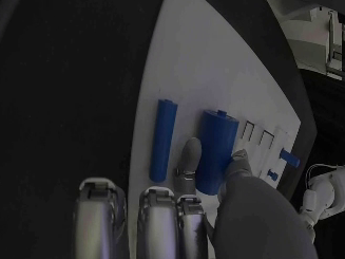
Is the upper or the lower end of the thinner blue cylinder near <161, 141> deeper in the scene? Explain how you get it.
Ends: upper <169, 100>; lower <156, 183>
Axis, lower to upper (right, down, forward): [0.21, -0.96, -0.17]
Result: Lower
